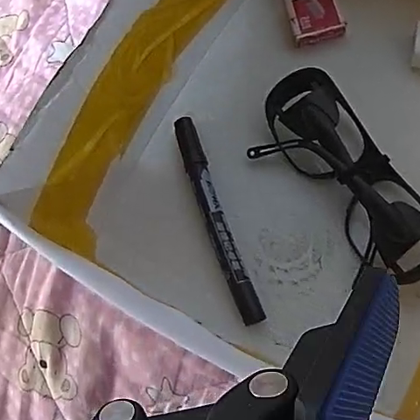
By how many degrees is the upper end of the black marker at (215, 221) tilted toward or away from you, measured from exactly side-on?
away by 19 deg

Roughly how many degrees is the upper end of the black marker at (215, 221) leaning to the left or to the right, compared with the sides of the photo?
left by 20 deg

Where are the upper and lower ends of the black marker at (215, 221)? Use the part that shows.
(181, 117) and (256, 323)

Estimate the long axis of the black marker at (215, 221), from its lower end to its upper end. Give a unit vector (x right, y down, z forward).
(-0.32, -0.89, 0.33)

